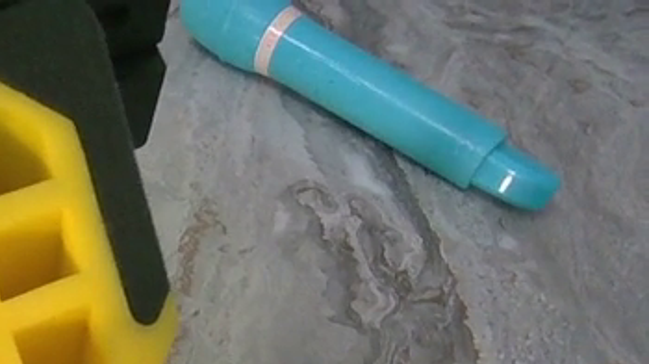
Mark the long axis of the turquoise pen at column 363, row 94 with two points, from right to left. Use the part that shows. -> column 556, row 192 and column 182, row 2
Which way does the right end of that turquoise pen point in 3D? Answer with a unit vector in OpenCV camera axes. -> (0.83, 0.50, -0.25)
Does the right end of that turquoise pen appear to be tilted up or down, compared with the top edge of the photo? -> Down
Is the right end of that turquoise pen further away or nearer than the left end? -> Nearer
